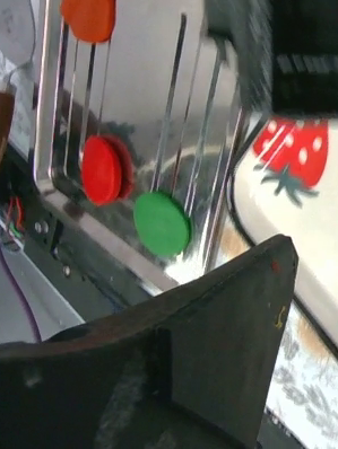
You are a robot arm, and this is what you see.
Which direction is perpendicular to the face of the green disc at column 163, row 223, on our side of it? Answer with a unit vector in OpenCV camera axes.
(-0.74, 0.26, -0.63)
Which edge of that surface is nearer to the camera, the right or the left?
The right edge
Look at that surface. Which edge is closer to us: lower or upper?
The upper edge
